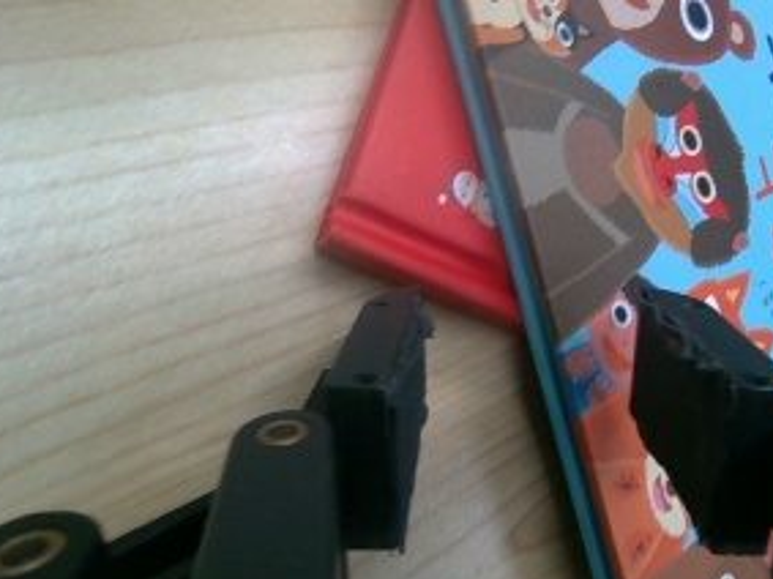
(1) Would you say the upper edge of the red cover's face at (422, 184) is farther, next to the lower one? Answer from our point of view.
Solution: Yes
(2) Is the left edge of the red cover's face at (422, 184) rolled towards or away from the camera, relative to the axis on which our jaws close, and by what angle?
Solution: 29 deg towards the camera
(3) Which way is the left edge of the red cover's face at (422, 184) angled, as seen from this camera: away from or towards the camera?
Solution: Towards the camera
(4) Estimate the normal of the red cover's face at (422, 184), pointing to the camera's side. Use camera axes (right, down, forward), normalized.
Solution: (0.36, -0.16, -0.92)
